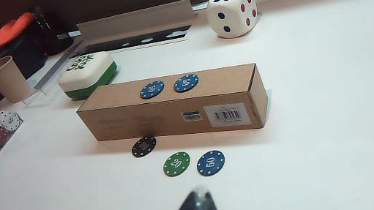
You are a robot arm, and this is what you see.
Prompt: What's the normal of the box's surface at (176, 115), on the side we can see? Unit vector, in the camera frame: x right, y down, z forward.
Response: (-0.32, 0.65, -0.69)

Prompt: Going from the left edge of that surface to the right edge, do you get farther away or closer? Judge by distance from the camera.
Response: Closer

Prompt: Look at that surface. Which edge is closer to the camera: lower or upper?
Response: Upper

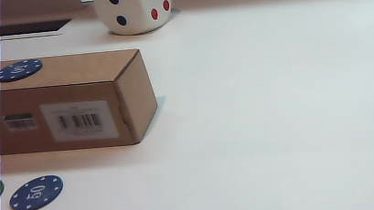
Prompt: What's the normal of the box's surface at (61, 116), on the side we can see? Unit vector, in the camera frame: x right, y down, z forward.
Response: (-0.24, 0.52, -0.82)

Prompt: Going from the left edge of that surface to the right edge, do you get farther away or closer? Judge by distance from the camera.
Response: Closer

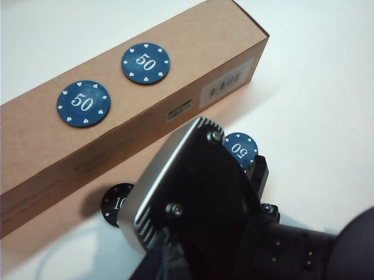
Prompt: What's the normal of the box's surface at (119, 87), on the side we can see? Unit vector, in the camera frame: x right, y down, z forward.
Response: (0.03, -0.34, -0.94)

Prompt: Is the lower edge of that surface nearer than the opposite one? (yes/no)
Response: Yes

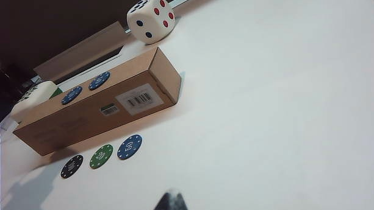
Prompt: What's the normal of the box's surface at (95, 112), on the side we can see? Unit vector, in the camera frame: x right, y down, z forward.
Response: (-0.15, 0.64, -0.76)

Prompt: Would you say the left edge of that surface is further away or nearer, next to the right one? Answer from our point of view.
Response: Further away

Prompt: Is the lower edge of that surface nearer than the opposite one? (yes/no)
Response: No

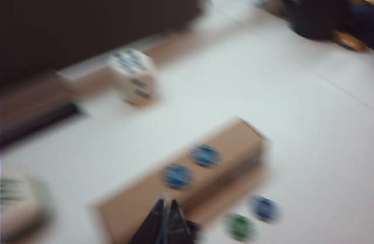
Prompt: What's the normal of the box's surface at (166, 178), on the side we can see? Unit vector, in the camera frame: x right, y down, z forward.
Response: (-0.09, -0.63, -0.77)

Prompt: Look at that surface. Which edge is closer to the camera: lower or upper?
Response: Lower

